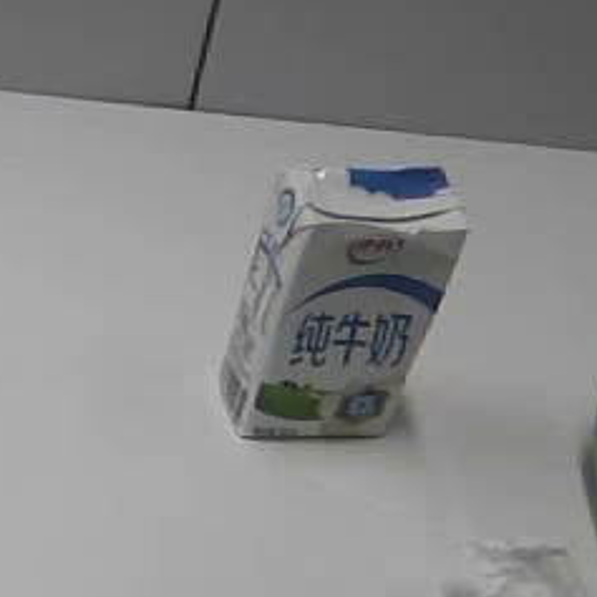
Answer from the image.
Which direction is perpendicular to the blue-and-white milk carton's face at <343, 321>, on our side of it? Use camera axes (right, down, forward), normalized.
x=0.27, y=0.60, z=-0.75
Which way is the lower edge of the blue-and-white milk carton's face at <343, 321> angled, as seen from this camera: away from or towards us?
Away
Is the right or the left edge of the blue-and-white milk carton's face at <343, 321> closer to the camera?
Left
